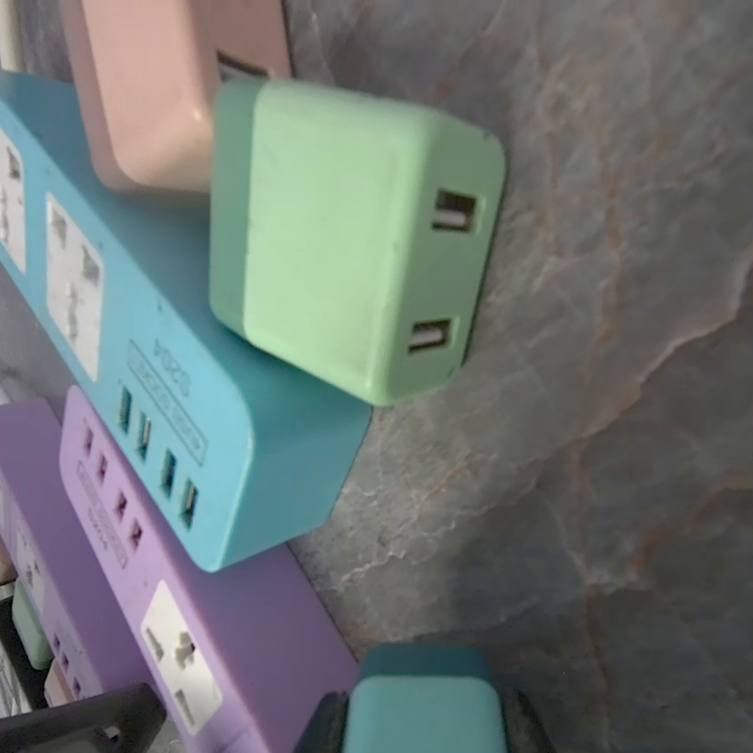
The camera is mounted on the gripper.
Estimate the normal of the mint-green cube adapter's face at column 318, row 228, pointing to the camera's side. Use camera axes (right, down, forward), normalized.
(-0.64, 0.15, -0.75)
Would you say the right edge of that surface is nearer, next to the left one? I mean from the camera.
yep
